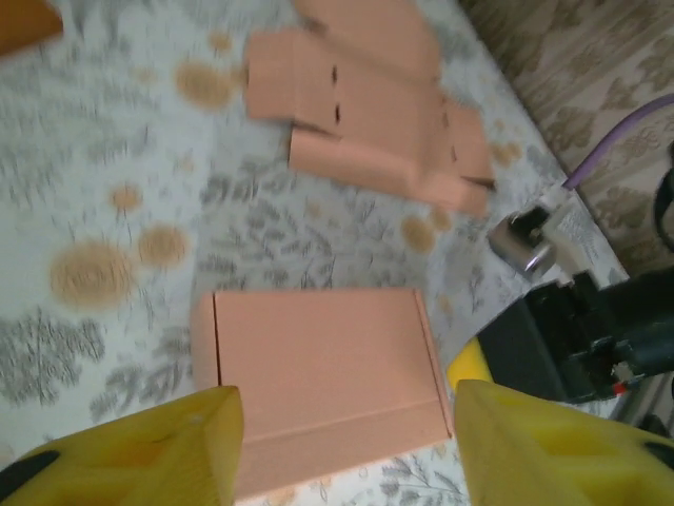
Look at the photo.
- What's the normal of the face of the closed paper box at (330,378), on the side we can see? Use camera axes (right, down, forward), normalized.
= [0.50, -0.38, -0.77]
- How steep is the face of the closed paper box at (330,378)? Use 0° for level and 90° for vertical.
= 1°.
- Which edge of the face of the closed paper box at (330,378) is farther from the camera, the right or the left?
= The right edge.
